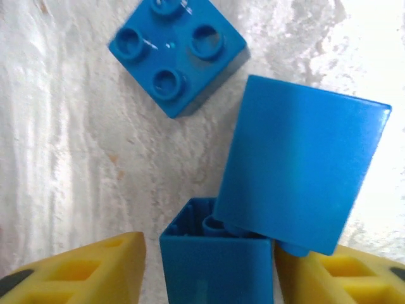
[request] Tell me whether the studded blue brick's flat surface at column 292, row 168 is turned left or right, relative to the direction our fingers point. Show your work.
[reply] Normal (right, down, forward): (-0.18, 0.14, -0.97)
Fingers: (0.02, -0.43, 0.90)
Result: Left
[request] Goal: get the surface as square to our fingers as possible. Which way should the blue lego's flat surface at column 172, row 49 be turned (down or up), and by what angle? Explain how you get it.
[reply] Normal (right, down, forward): (-0.24, 0.21, -0.95)
Fingers: (0.02, -0.43, 0.90)
Result: Turn it 13° down
